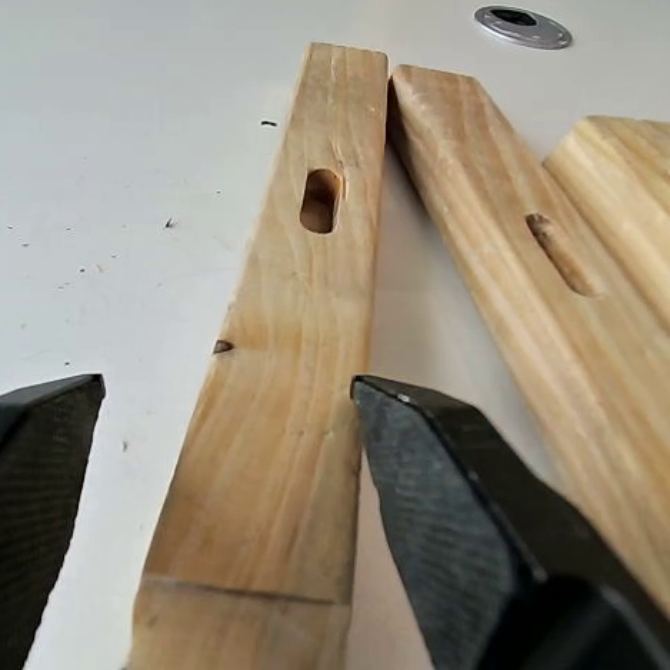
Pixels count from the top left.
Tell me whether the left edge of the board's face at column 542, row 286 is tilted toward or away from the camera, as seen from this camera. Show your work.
Normal (right, down, forward): [0.24, -0.59, -0.77]
Result: toward the camera
